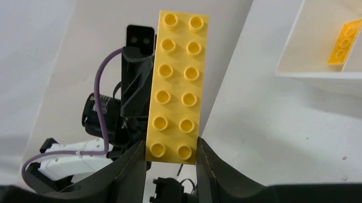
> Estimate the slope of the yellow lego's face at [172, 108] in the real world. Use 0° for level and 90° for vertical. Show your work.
Normal (right, down, forward): (0.01, -0.09, -1.00)
Up: (-0.92, -0.34, -0.20)
Result: 78°
